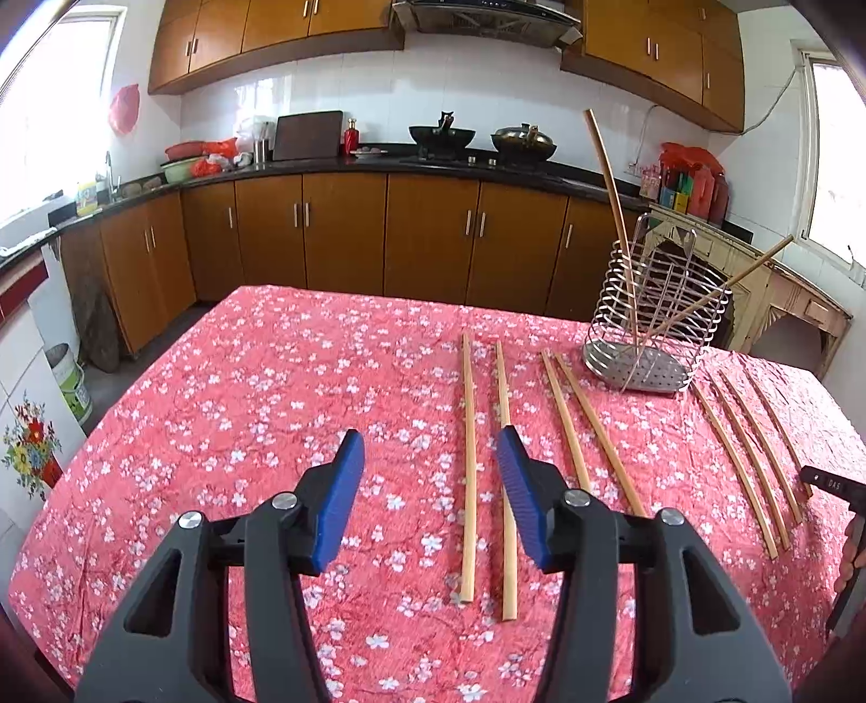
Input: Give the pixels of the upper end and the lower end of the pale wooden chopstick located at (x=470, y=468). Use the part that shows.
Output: (x=467, y=332) and (x=469, y=602)
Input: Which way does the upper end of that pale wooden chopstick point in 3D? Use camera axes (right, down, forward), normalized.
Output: x=0.07, y=-0.55, z=0.83
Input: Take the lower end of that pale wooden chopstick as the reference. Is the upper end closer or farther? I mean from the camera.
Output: farther
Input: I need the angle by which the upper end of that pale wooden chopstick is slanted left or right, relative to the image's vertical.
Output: 0°
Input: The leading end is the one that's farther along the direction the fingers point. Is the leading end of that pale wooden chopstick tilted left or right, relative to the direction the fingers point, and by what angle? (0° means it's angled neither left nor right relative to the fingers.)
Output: 5° right
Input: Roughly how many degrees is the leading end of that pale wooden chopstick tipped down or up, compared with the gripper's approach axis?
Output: 18° up
